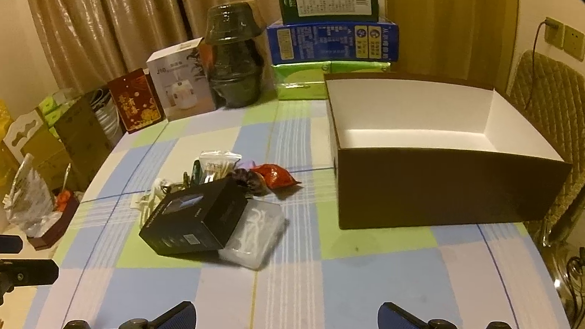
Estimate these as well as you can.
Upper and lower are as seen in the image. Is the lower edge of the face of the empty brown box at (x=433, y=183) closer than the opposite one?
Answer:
No
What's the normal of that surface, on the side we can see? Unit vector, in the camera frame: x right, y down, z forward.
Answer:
[-0.04, 0.59, -0.81]
